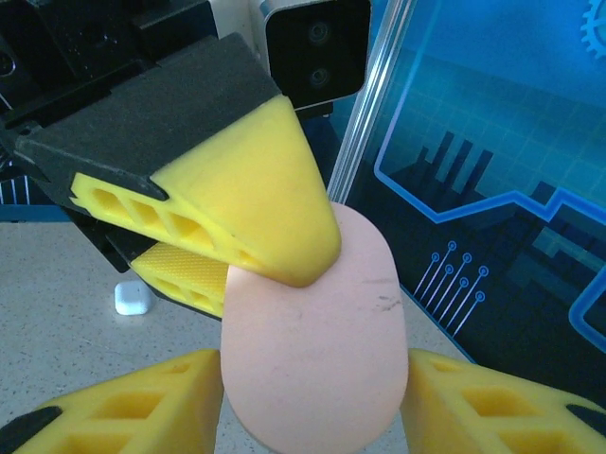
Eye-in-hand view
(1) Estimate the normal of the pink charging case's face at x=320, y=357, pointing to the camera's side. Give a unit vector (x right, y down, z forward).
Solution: x=0.07, y=-0.39, z=-0.92
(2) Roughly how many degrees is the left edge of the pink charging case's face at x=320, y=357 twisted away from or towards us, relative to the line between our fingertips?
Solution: Towards us by 5 degrees.
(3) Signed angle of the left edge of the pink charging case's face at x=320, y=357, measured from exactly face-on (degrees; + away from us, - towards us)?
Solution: -7
